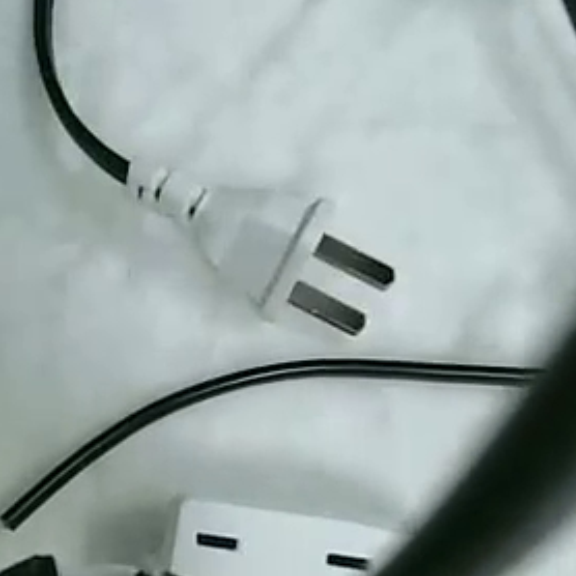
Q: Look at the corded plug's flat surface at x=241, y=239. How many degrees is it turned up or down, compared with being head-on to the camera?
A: up by 8°
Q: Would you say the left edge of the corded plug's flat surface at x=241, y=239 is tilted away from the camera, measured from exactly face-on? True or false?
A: true
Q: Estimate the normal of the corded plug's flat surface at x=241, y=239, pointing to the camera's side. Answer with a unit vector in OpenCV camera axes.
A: x=-0.09, y=-0.10, z=-0.99
